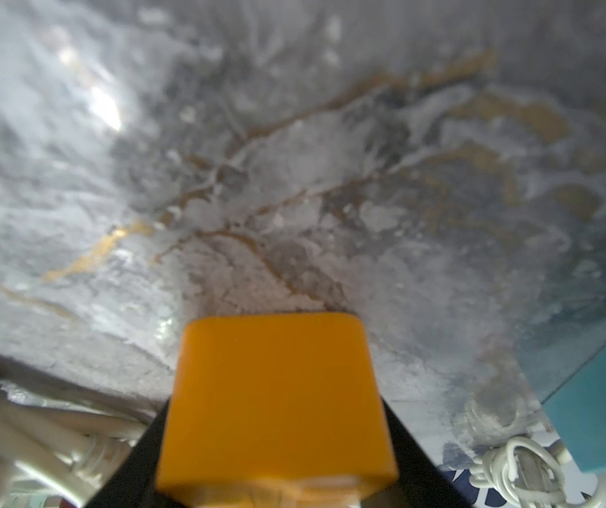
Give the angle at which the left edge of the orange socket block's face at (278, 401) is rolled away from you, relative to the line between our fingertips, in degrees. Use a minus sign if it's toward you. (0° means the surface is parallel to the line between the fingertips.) -2
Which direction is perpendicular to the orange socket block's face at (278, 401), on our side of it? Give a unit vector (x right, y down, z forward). x=0.10, y=-0.51, z=-0.86
